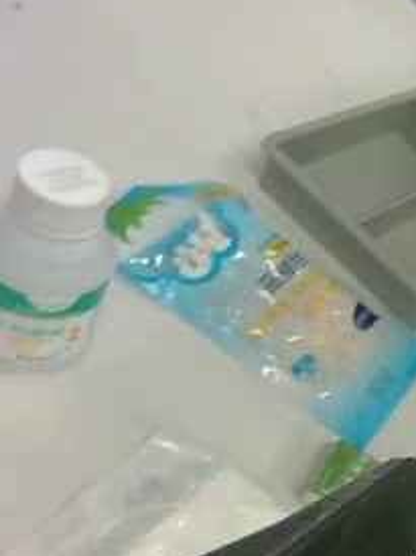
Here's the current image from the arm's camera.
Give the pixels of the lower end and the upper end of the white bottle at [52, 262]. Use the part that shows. [39, 372] and [65, 150]
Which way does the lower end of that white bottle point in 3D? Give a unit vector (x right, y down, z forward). (-0.19, 0.79, 0.59)
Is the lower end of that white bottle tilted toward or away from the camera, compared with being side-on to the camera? Away.
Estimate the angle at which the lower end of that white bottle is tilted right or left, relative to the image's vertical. Left by 7°.
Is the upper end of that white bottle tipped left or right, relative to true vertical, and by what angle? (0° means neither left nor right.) Left by 5°.
